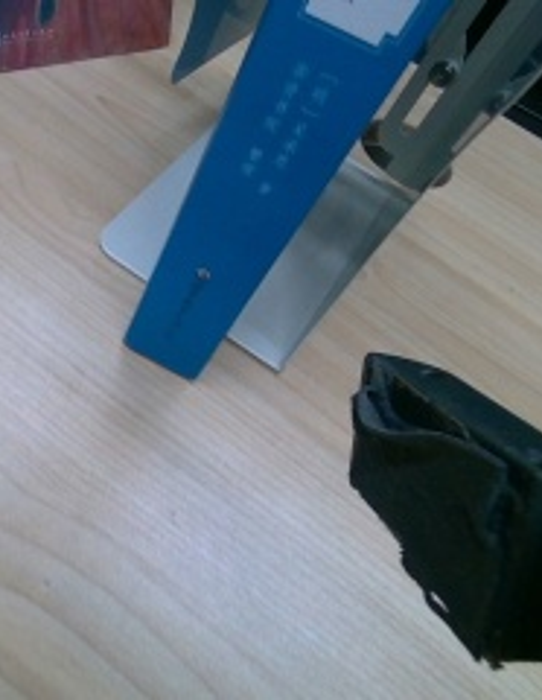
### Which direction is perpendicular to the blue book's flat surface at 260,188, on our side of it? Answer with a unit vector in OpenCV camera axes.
x=-0.26, y=0.71, z=-0.65

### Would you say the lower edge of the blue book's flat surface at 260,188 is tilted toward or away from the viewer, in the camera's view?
Away.

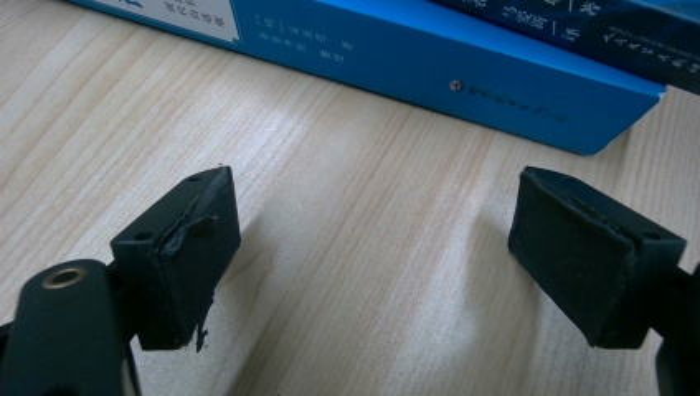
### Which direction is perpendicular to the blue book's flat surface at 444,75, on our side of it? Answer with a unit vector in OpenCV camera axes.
x=-0.34, y=0.83, z=-0.44

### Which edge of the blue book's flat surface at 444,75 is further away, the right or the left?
Left.

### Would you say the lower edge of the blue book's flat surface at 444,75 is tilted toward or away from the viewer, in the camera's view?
Away.

